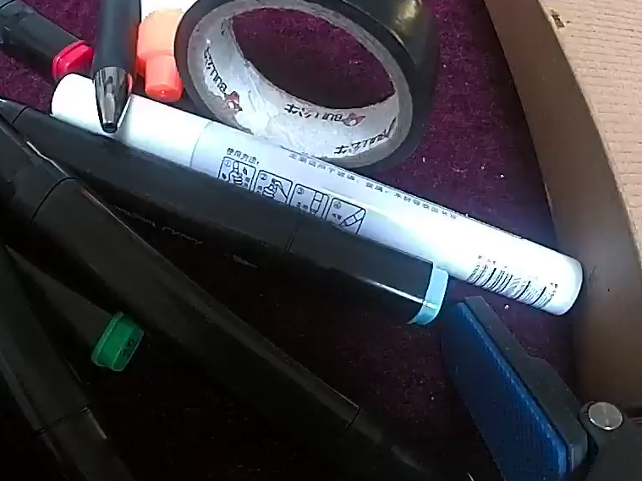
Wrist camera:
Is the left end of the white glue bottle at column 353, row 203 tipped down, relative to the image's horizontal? Nope
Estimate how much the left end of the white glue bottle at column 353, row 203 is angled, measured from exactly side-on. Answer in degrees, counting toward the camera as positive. 3
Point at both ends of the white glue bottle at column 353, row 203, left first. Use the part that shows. column 124, row 112 and column 578, row 292
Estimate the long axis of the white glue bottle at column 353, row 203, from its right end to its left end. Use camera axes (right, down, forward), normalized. (-0.93, -0.38, -0.02)
